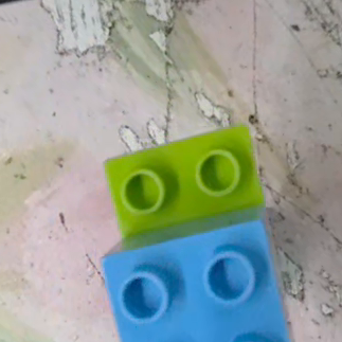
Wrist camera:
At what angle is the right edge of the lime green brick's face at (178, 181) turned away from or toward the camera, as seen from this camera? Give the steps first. Normal (right, down, forward): x=-0.13, y=-0.13, z=-0.98
Result: toward the camera by 7 deg
